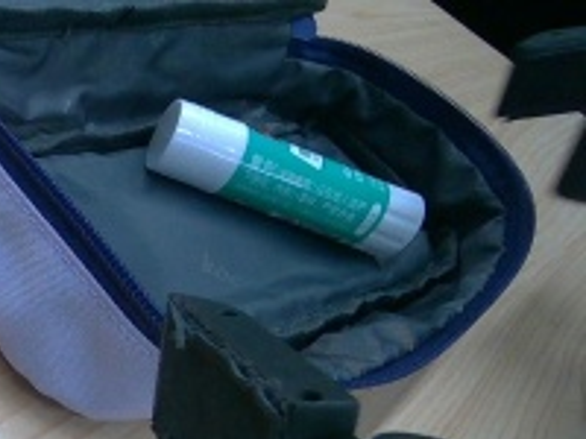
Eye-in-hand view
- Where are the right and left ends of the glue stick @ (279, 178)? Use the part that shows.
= (416, 234) and (158, 128)
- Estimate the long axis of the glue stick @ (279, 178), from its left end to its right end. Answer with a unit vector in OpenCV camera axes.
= x=0.80, y=0.38, z=0.46
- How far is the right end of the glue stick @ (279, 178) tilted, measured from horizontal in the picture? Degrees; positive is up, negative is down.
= -22
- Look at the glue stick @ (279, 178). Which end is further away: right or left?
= Right.
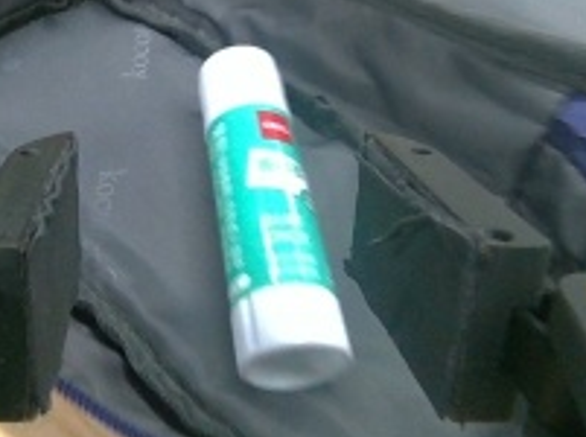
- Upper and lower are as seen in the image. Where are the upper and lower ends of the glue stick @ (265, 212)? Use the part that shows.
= (232, 47) and (301, 388)
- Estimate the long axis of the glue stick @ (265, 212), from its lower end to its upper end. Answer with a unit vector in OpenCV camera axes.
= x=-0.18, y=-0.82, z=0.54
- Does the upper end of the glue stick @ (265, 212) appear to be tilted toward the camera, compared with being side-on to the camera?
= No.
